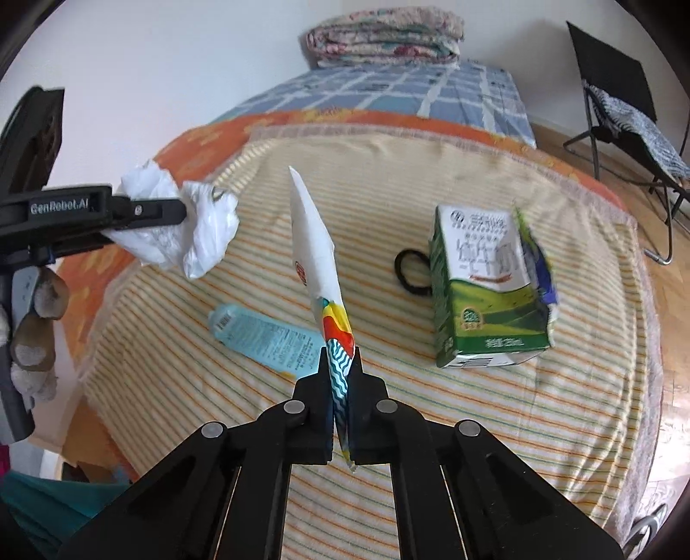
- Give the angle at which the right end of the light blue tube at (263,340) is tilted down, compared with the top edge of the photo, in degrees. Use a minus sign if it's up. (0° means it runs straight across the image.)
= 24
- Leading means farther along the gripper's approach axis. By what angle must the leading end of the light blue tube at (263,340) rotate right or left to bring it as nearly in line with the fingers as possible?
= turn it right by 72 degrees
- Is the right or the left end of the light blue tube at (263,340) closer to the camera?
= right
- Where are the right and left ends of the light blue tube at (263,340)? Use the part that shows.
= (319,363) and (208,314)
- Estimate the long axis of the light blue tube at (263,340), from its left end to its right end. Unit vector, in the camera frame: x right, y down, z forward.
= [0.93, 0.28, -0.22]
